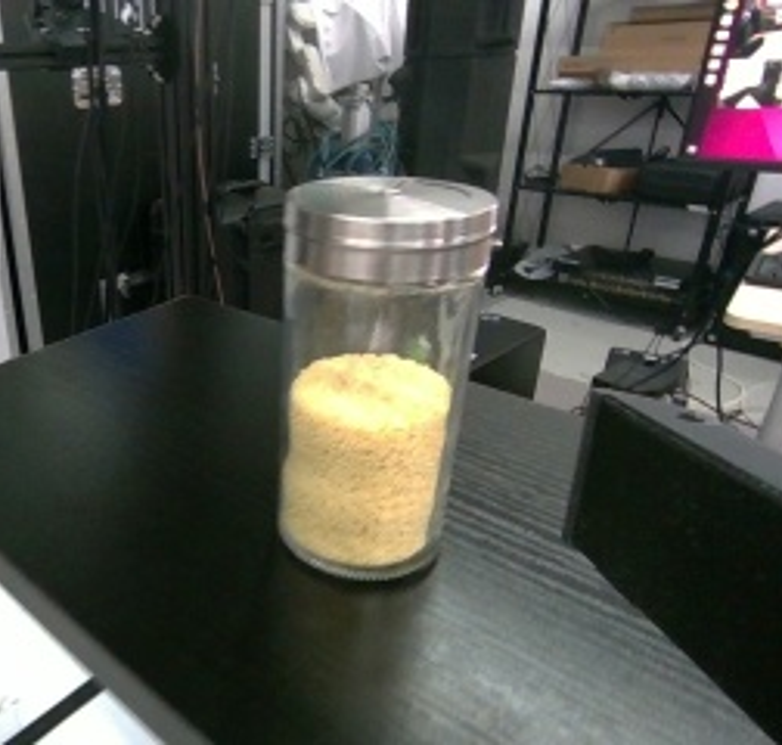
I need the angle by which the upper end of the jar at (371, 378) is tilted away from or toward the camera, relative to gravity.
2 deg away
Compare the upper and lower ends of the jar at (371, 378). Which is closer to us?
upper
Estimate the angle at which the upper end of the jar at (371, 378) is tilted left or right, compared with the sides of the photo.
5 deg right
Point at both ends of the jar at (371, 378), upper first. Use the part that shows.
(388, 177) and (354, 578)
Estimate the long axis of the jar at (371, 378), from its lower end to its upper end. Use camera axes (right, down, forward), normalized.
[0.09, -0.92, -0.39]
